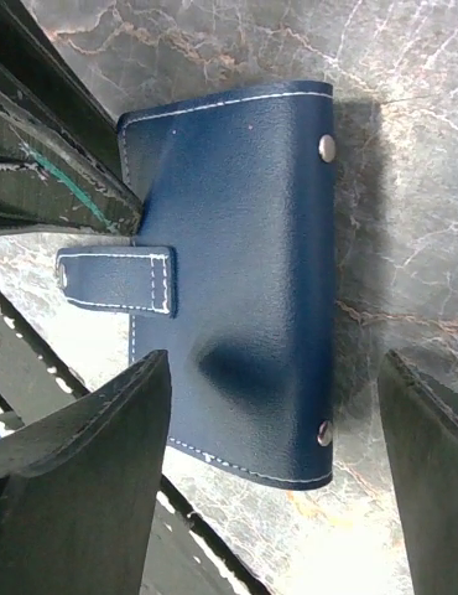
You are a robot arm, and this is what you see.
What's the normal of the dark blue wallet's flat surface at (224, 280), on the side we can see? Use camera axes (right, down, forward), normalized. [-0.67, 0.10, -0.73]
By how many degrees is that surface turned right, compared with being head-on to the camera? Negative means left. -43
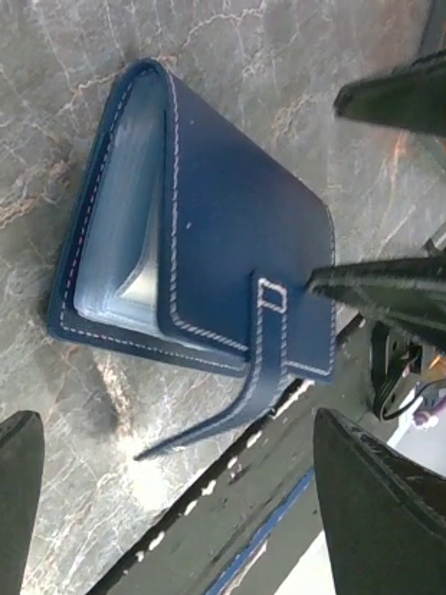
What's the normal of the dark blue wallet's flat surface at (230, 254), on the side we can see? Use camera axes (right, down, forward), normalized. [0.81, -0.17, -0.56]
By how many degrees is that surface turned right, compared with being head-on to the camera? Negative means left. 57
